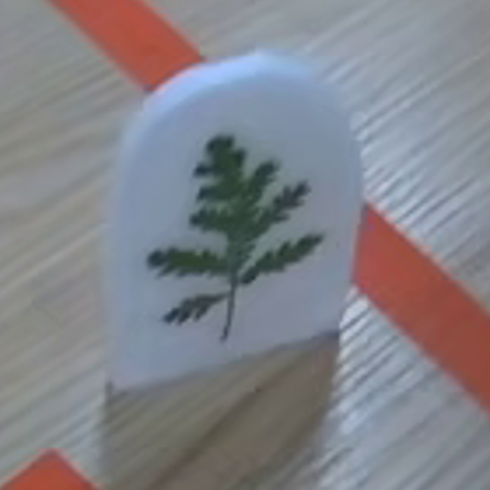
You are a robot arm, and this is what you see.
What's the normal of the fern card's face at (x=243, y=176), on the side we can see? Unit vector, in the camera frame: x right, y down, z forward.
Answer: x=0.31, y=0.74, z=-0.60
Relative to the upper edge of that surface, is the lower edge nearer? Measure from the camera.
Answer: No.
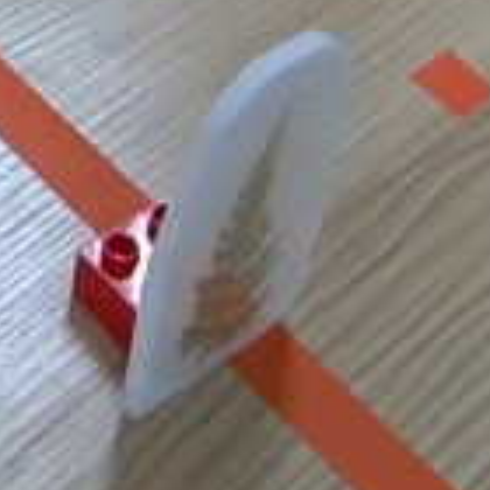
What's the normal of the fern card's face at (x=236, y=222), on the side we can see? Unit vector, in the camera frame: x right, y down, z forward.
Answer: x=0.70, y=0.63, z=-0.34
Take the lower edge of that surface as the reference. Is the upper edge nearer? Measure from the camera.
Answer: Yes.
